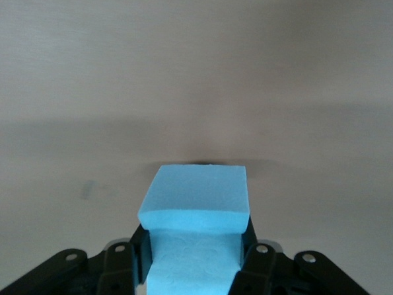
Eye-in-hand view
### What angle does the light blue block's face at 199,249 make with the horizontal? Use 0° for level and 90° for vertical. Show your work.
Normal (right, down, forward): (-0.12, 0.25, -0.96)
Up: (-0.06, 0.28, -0.96)
Result: 4 degrees

